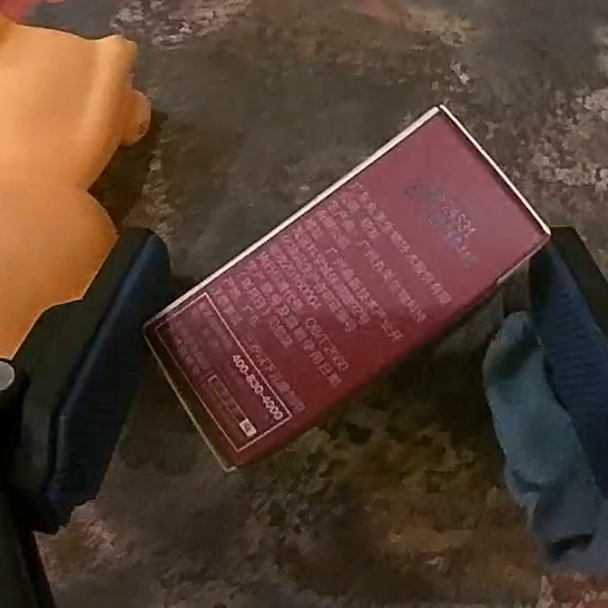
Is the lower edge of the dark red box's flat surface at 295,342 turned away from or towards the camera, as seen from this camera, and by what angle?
6 degrees towards the camera
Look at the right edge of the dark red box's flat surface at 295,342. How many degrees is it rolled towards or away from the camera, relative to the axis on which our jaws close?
3 degrees away from the camera
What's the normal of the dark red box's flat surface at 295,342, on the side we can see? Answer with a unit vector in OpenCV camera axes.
(0.00, -0.16, -0.99)
